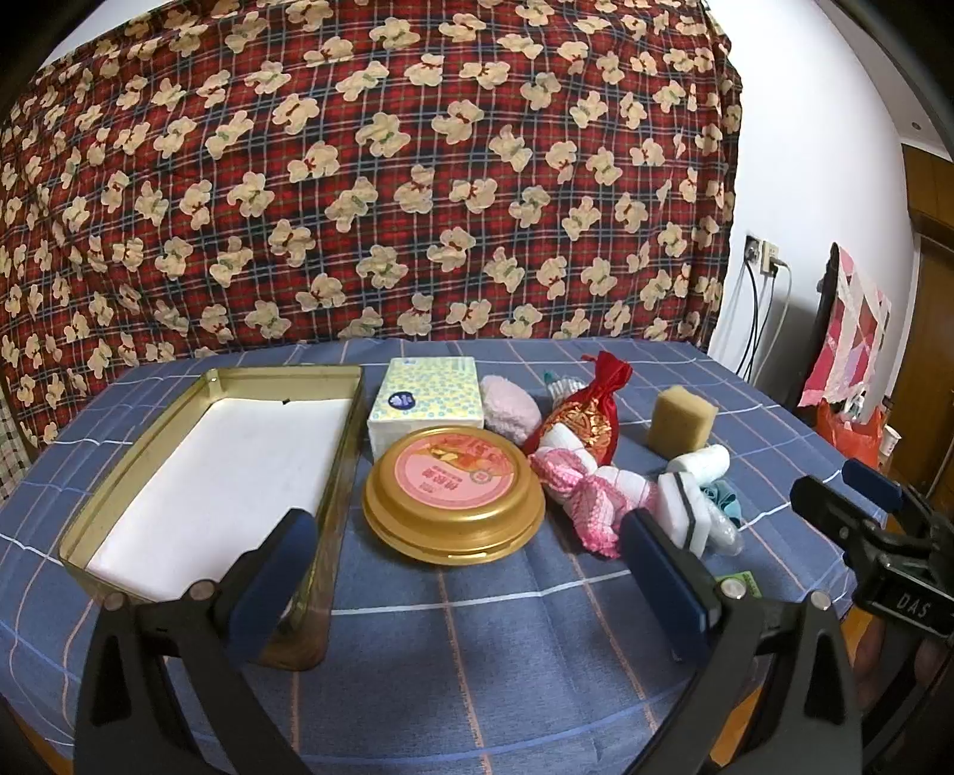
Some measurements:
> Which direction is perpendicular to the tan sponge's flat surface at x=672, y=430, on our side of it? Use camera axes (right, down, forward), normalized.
[-0.77, 0.27, -0.58]
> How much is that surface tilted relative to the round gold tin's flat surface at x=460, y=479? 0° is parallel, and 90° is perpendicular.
88°.
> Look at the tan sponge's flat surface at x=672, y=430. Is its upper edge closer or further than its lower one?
Closer.
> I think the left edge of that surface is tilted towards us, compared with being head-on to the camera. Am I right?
No.
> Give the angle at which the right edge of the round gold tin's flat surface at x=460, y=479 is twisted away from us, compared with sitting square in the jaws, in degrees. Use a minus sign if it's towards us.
3
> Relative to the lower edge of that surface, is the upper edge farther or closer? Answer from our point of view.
Farther.
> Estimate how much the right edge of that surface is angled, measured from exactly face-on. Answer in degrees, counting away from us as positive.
4
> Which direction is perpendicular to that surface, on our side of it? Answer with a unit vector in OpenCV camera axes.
[0.07, -0.89, -0.45]
